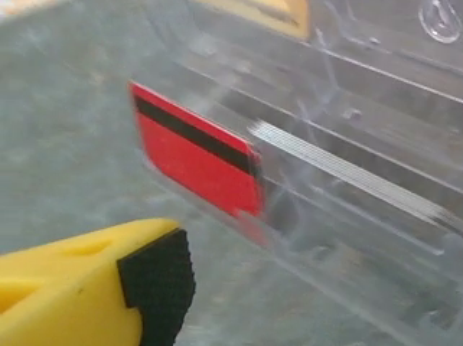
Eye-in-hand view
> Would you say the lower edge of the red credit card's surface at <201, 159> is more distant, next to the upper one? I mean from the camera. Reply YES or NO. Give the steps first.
Normal (right, down, forward): [-0.74, 0.50, -0.45]
Result: YES
